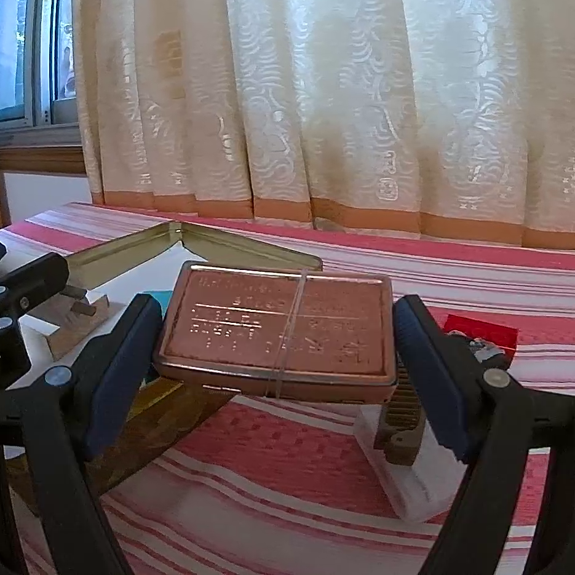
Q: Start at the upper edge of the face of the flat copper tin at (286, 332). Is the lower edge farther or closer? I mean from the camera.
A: Closer
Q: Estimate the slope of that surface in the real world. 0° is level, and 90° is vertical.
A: 24 degrees
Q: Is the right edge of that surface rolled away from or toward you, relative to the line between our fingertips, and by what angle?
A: Toward by 2 degrees
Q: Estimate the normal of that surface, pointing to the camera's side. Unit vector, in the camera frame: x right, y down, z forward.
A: [0.00, -0.60, -0.80]
